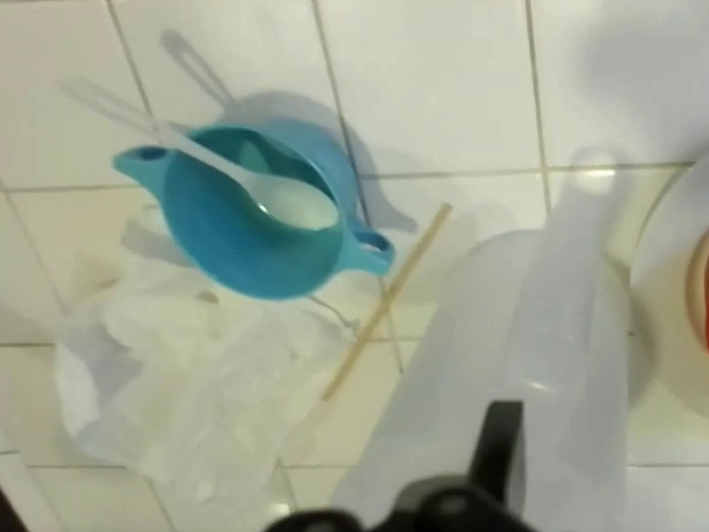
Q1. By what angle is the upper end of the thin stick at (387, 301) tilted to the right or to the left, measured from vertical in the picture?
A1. 32° to the right

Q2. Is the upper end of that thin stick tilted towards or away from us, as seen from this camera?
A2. towards us

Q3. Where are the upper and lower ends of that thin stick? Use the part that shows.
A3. (448, 203) and (324, 401)

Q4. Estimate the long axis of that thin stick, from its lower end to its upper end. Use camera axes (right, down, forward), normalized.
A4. [0.41, -0.73, -0.55]

